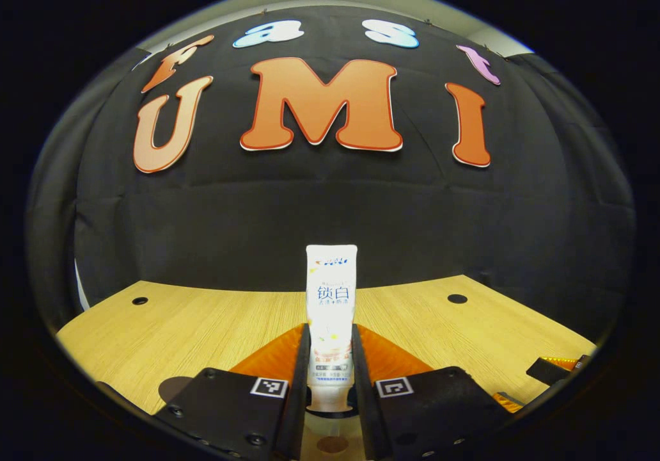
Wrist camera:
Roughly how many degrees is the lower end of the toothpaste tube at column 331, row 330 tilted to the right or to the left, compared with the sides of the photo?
left by 2 degrees

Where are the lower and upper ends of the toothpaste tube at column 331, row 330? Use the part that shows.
column 328, row 412 and column 333, row 244

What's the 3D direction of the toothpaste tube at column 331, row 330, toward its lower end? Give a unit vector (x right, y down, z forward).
[-0.02, 0.85, -0.53]

